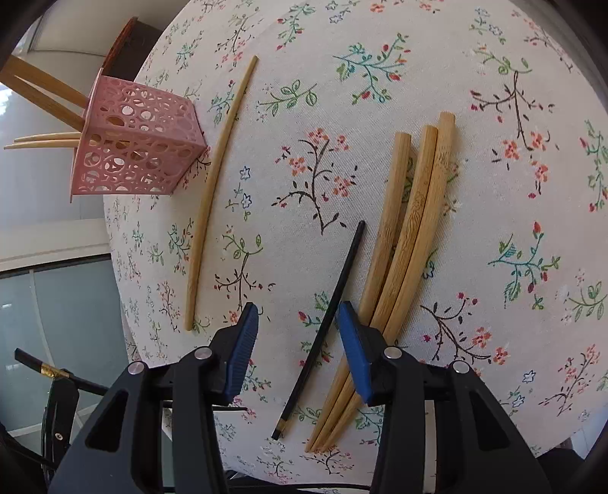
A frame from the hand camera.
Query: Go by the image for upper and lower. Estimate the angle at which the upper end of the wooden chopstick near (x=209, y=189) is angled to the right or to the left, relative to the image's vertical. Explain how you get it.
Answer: Ends: upper (x=255, y=55); lower (x=188, y=330)
Result: right by 14°
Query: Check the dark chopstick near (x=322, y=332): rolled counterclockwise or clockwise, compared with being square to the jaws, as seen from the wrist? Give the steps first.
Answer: Ends: lower (x=273, y=439); upper (x=363, y=220)
Axis, upper to lower (right, down, forward): x=-0.27, y=0.93, z=0.26
Fingers: x=-0.02, y=-0.24, z=0.97
Result: CW
